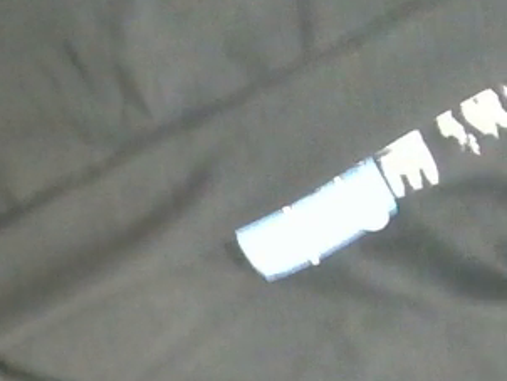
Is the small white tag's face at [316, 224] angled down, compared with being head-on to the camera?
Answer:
Yes
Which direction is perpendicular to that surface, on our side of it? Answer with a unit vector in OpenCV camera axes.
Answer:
[0.10, 0.20, -0.98]
